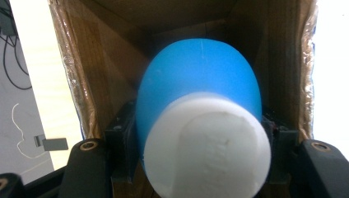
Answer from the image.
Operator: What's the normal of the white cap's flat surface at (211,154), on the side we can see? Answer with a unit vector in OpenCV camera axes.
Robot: x=-0.06, y=0.12, z=-0.99
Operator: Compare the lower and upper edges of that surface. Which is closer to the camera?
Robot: upper
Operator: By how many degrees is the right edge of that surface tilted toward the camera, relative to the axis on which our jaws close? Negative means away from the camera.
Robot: 3
